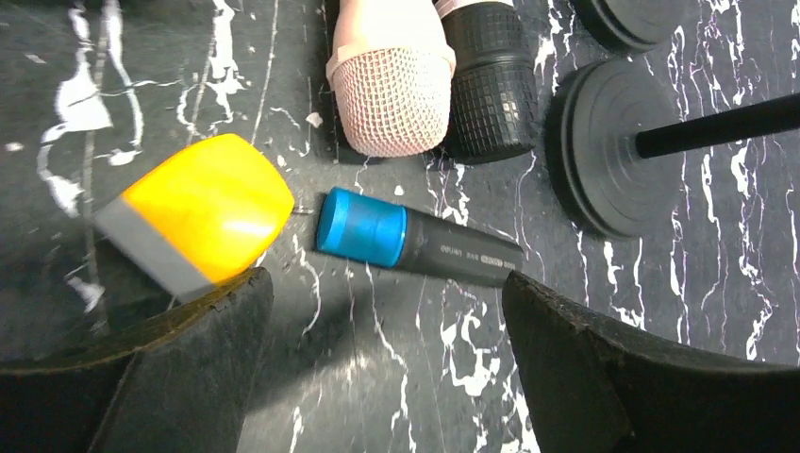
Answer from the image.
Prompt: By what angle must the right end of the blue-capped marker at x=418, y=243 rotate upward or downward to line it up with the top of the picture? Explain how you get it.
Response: Ends: right x=520, y=269; left x=319, y=218
Result: turn it 14° upward

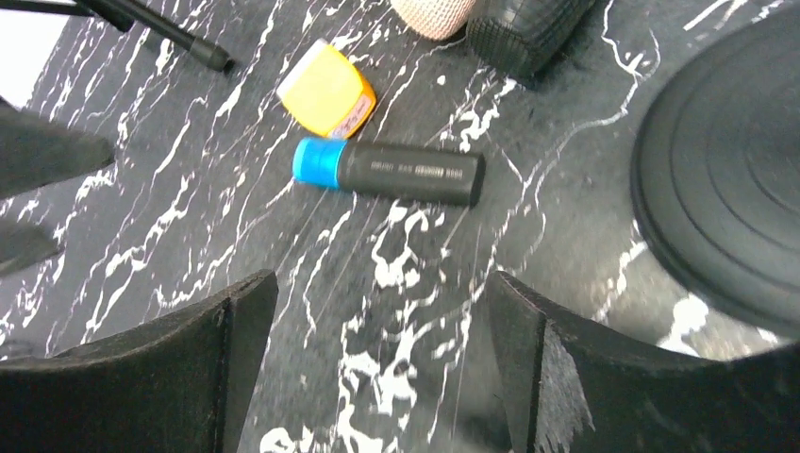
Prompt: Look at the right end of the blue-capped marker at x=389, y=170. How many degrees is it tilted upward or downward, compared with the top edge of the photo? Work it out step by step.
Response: Ends: right x=482, y=183; left x=293, y=157
Result: 8° downward

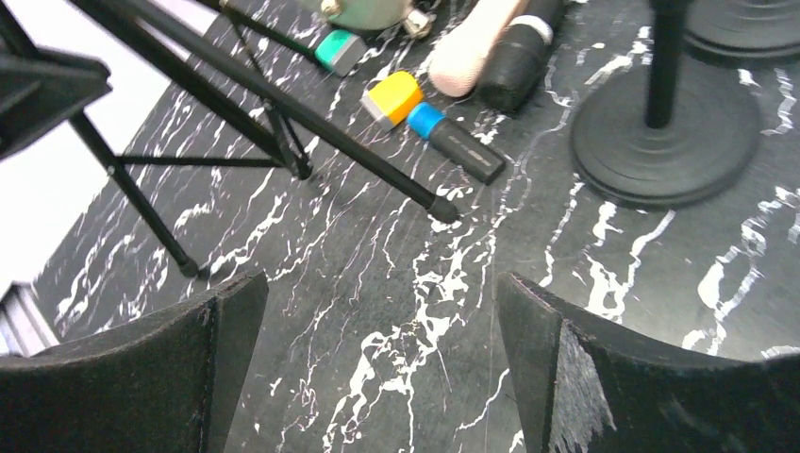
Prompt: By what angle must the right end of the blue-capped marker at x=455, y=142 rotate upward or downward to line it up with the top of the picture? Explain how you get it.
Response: Ends: right x=499, y=175; left x=412, y=110
Result: turn it 37° upward

